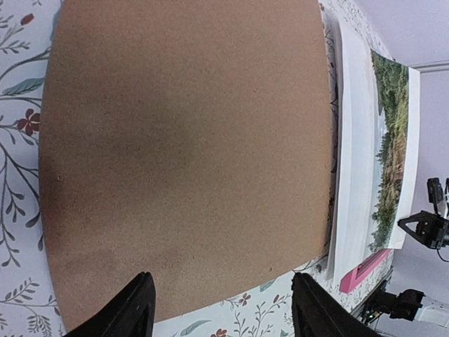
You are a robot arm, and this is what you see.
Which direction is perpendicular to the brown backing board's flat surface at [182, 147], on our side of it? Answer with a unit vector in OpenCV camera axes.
(0.60, 0.04, -0.80)
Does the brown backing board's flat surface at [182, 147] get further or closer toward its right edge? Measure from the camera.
Further
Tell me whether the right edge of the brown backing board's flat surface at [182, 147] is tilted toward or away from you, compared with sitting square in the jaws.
Away
